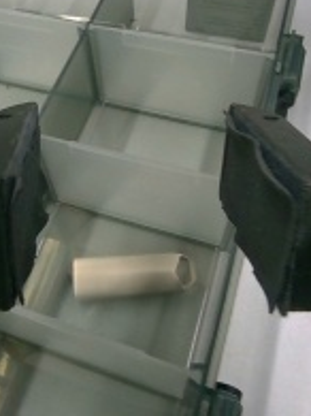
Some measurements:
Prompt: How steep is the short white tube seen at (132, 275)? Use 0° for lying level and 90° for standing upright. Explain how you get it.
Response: Ends: right (193, 271); left (72, 279)
Axis, left to right (right, down, forward): (1.00, -0.08, 0.04)
Up: (0.01, -0.47, -0.89)
Result: 1°

